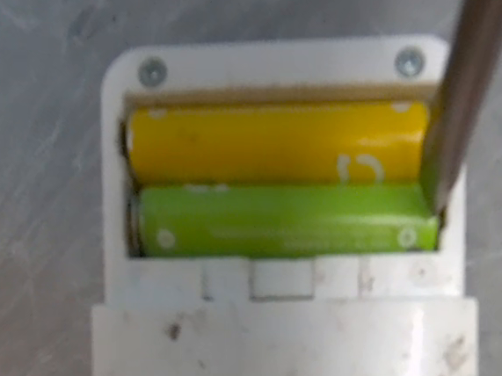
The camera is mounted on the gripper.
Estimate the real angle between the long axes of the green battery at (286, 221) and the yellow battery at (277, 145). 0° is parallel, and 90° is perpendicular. 1°
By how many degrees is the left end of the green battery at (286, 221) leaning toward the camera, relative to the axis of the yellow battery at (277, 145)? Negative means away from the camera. 1
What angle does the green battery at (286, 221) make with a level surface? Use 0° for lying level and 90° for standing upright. 20°
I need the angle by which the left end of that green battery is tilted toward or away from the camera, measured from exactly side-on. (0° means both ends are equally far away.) 4° away
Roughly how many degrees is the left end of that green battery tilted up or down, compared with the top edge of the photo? 0°
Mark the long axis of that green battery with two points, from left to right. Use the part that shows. (133, 221) and (438, 221)
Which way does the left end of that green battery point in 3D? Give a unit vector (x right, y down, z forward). (-0.99, 0.02, 0.13)
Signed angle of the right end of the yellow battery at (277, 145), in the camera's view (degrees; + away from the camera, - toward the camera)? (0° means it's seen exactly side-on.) -6
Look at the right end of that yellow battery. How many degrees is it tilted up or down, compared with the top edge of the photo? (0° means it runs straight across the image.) 1° up
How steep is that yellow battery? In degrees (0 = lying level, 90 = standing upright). 19°
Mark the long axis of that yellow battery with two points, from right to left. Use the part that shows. (426, 142) and (126, 148)
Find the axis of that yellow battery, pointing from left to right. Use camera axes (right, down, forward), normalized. (0.99, -0.03, -0.15)
